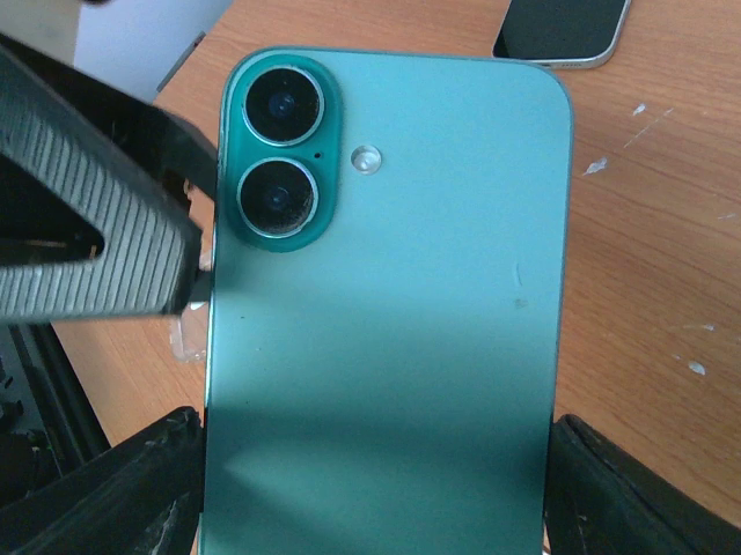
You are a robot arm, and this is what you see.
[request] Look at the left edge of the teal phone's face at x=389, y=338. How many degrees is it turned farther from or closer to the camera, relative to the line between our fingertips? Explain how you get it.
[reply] Normal (right, down, forward): [-0.03, 0.02, -1.00]
Line between the fingertips: [1.00, -0.01, -0.02]
Result: 0 degrees
